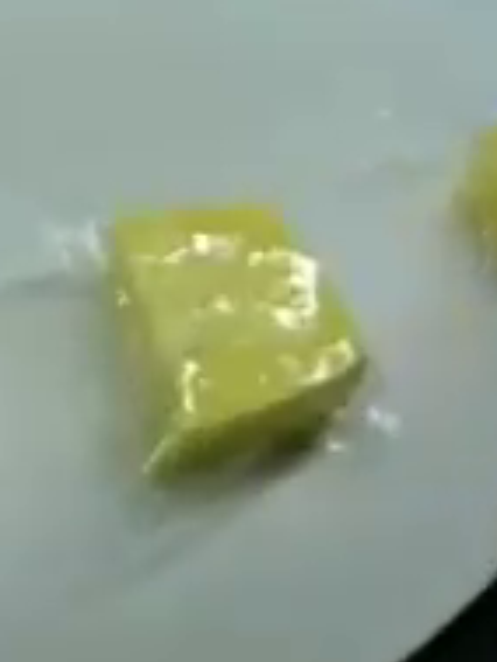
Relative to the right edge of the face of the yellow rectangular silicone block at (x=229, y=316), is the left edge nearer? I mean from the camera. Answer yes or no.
yes
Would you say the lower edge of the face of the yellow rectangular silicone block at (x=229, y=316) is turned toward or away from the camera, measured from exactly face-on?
toward
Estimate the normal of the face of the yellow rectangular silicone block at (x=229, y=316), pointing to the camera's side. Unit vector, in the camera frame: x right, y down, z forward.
(0.36, -0.54, -0.77)
